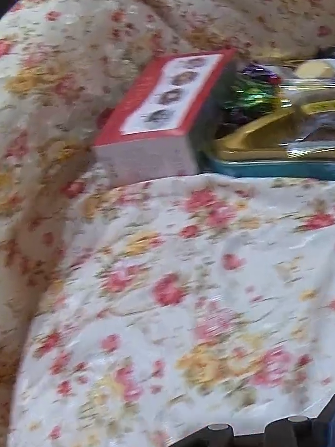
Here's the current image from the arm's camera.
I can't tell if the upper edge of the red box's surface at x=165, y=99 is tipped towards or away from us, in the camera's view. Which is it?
away from us
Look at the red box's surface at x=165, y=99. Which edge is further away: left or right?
the left edge
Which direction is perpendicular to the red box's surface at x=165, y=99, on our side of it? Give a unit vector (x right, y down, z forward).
x=-0.34, y=-0.56, z=-0.75
